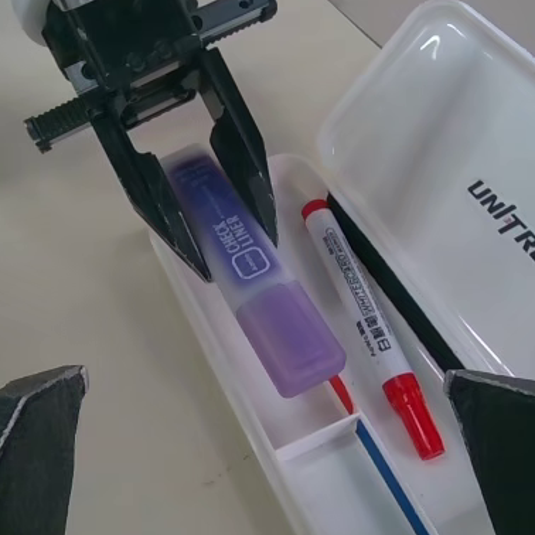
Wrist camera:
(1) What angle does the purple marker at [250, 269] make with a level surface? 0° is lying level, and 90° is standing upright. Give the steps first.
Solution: Ends: lower [319, 385]; upper [178, 150]
Axis, upper to lower (right, down, forward): (0.47, 0.76, -0.44)
Up: (0.07, -0.60, -0.80)
Result: 4°
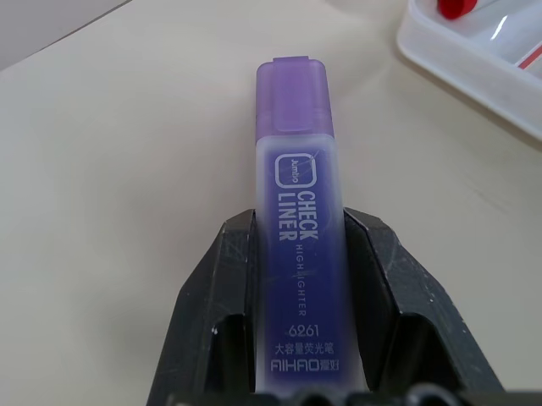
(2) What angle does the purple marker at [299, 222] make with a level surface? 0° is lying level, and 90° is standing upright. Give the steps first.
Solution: Ends: lower [309, 395]; upper [289, 57]
Axis, upper to lower (right, down, forward): (0.02, 0.91, -0.41)
Up: (-0.05, -0.42, -0.90)
Result: 1°
